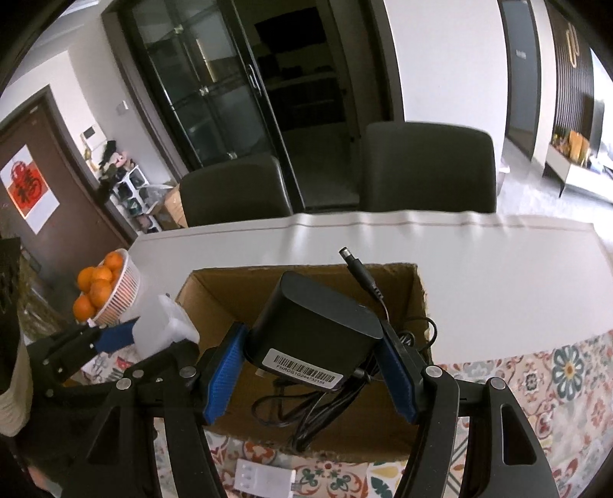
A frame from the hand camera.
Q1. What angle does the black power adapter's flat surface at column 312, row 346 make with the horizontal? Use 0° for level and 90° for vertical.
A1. 55°

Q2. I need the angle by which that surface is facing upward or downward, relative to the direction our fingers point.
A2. 1° upward

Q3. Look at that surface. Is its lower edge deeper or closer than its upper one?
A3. Deeper

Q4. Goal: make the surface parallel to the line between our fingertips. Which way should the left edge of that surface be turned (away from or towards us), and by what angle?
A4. 0°

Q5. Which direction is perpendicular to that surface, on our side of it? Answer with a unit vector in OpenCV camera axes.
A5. x=-0.01, y=0.18, z=-0.98

